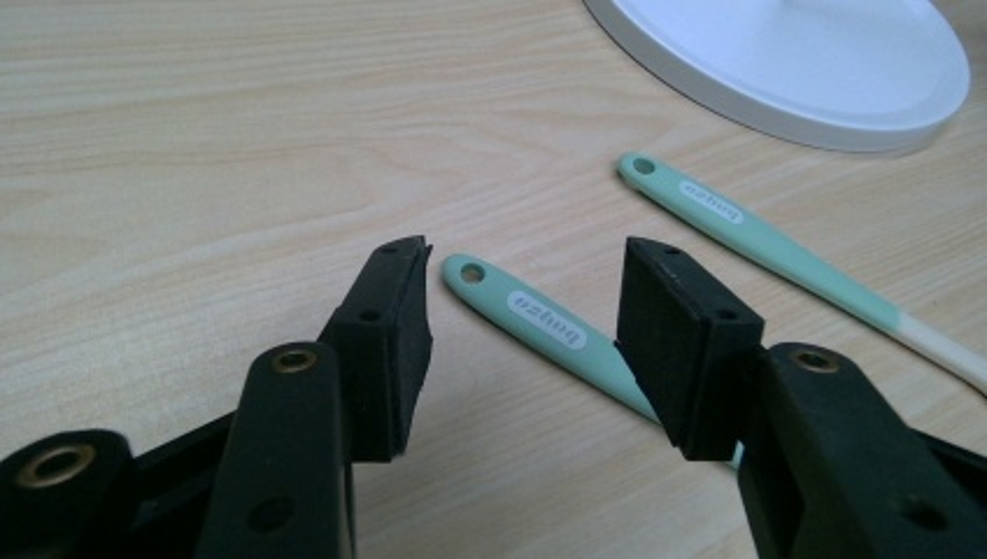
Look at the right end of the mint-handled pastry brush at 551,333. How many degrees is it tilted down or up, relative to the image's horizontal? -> 34° down
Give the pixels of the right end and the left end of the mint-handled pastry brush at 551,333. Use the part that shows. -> 667,411 and 444,260
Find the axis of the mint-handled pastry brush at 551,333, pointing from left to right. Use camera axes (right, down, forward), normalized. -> (0.82, 0.55, -0.16)
